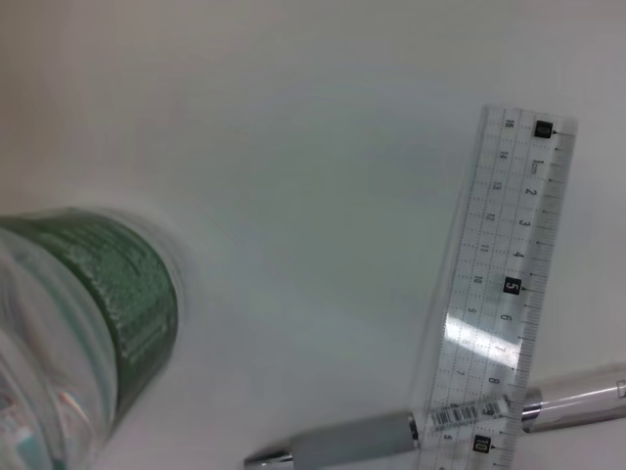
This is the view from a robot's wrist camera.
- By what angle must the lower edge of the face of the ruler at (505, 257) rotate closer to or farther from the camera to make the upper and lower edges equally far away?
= Turn it closer to the camera by 7°
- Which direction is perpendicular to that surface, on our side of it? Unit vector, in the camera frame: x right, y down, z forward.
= [-0.01, 0.07, -1.00]
